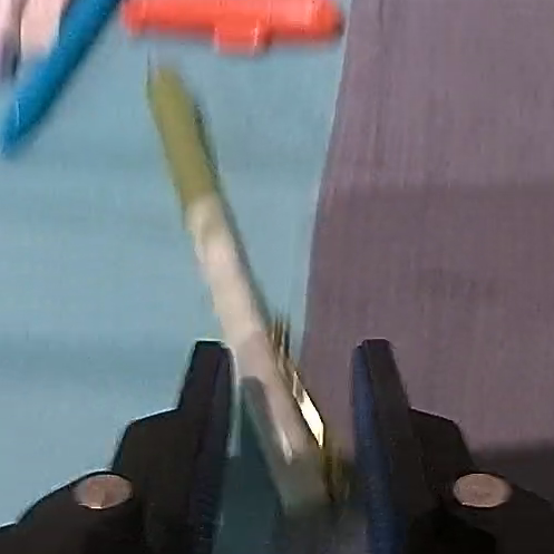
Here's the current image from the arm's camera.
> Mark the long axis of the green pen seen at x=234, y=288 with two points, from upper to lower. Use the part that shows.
x=156, y=63 and x=319, y=509
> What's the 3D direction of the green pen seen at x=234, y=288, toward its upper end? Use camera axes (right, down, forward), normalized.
[-0.34, -0.84, 0.42]
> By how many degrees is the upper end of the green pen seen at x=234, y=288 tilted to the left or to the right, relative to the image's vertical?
20 deg to the left.
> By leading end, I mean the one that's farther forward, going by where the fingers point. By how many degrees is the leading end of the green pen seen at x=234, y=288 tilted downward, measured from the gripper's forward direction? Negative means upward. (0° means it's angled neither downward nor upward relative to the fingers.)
-41
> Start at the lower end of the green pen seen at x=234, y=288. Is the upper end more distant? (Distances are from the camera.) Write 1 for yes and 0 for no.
1
